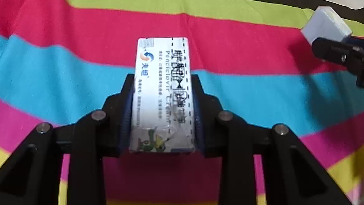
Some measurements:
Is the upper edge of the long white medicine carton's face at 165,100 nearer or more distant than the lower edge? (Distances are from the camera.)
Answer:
more distant
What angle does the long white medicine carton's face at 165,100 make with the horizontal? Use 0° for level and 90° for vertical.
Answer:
5°
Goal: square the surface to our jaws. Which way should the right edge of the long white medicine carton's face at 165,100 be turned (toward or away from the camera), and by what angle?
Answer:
turn it 2° away from the camera
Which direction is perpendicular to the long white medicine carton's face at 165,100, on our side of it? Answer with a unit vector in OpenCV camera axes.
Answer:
(0.07, -0.33, -0.94)
